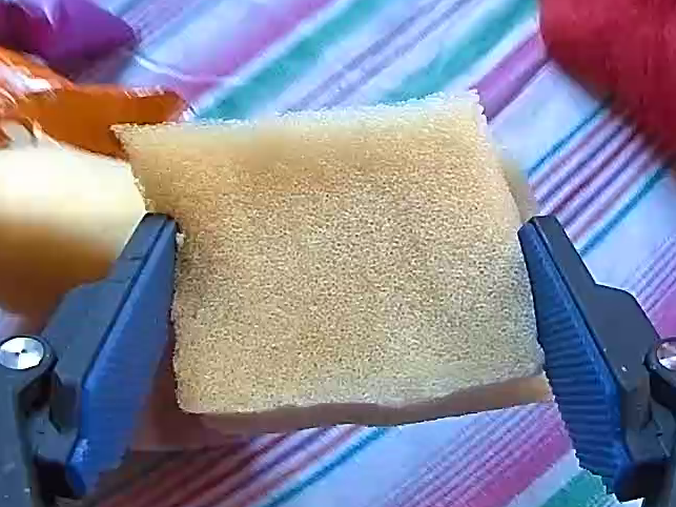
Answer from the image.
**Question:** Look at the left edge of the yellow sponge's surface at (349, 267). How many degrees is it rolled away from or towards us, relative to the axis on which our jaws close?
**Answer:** 1° towards us.

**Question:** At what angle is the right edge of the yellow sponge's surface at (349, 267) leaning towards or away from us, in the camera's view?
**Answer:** 1° away from us.

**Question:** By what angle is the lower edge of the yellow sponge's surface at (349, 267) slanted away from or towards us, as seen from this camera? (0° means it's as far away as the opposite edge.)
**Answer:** 5° towards us.

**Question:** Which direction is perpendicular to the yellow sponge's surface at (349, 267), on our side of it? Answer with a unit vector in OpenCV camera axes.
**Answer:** (0.00, -0.11, -0.99)

